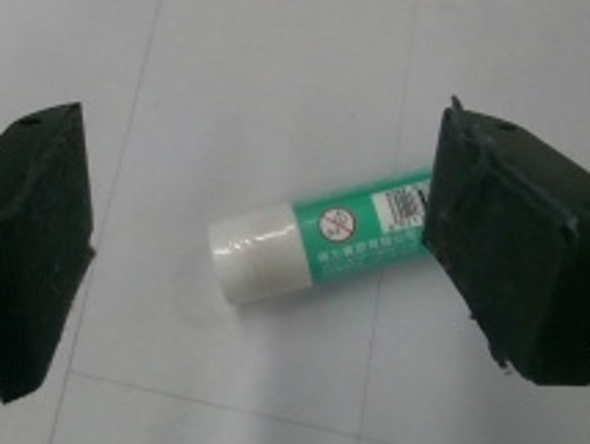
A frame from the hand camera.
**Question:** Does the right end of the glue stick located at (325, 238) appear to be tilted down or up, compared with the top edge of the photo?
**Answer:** up

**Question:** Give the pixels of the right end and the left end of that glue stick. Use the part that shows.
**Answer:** (439, 205) and (217, 269)

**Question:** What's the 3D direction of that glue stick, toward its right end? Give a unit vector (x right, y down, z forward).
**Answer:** [0.96, -0.28, -0.03]

